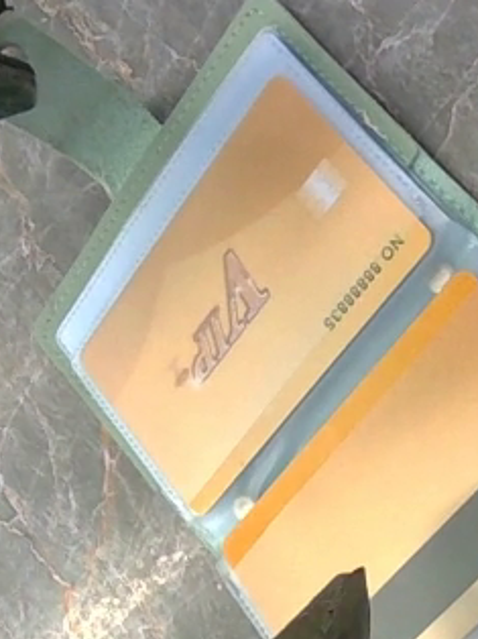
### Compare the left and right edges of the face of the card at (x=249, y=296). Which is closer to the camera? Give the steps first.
Normal (right, down, forward): (-0.61, -0.09, -0.78)
Result: right

